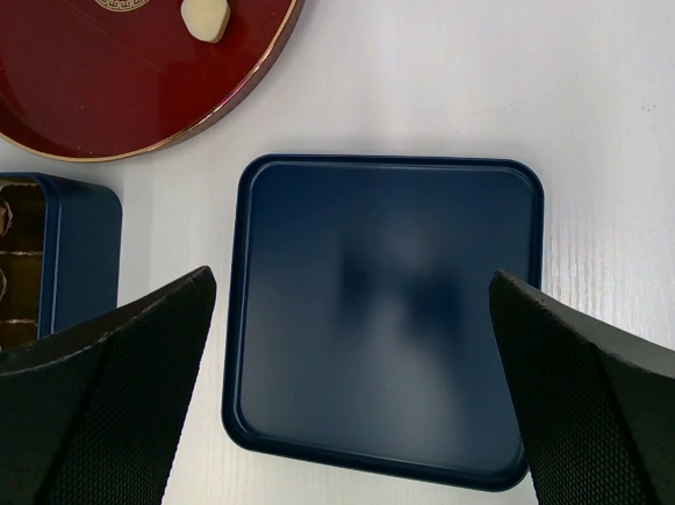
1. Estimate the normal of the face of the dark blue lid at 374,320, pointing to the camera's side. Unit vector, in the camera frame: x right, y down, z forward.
[-0.25, -0.01, -0.97]
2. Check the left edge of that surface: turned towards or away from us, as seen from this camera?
away
